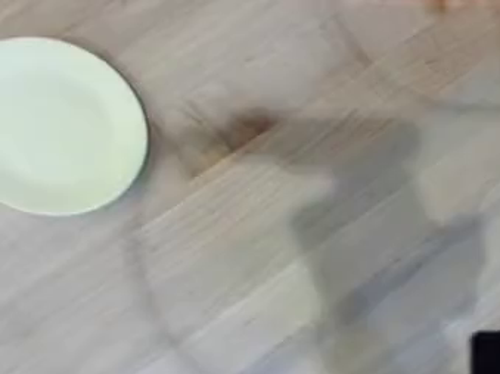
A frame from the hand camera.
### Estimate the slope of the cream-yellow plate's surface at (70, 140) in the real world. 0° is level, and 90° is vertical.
1 deg

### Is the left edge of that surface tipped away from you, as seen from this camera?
yes

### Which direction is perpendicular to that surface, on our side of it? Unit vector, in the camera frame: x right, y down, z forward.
x=-0.09, y=0.03, z=-1.00

